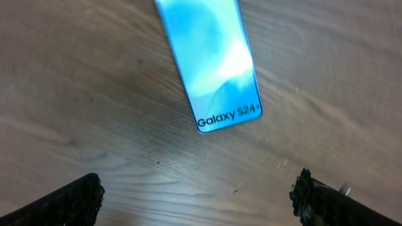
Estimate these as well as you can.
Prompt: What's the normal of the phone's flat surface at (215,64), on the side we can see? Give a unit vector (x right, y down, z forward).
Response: x=0.01, y=0.26, z=-0.97

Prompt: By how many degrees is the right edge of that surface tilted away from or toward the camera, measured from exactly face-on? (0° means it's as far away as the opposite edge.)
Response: away from the camera by 4°

